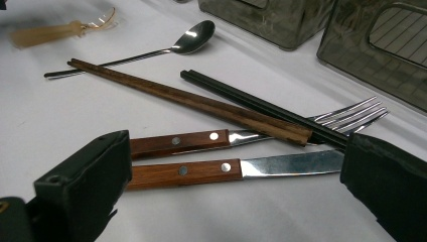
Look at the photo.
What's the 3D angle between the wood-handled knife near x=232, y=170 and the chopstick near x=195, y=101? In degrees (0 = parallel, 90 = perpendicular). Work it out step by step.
Ends: left x=127, y=178; right x=344, y=160
Axis, right to left (right, down, forward): [-1.00, 0.07, -0.05]
Other ends: right x=309, y=138; left x=68, y=61
Other axis, left to right: [0.87, 0.30, -0.38]
Result: 34 degrees.
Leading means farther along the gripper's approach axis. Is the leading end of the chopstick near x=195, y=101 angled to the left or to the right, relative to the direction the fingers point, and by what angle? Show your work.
Ends: left x=68, y=61; right x=309, y=138
Axis, right to left (right, down, forward): [-0.87, -0.30, 0.38]
Fingers: [-0.01, -0.31, 0.95]
Result: Left by 62 degrees.
